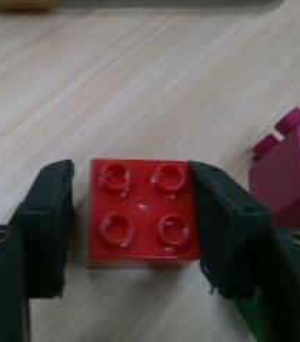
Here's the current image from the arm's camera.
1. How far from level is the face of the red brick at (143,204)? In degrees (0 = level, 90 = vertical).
5°
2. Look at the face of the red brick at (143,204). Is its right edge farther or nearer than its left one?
farther
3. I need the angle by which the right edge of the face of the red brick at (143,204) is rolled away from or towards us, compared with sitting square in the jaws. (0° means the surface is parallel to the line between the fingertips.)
7° away
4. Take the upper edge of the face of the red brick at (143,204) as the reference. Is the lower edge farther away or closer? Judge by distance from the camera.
closer
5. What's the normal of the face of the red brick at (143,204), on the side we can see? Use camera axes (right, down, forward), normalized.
x=0.25, y=-0.47, z=-0.84
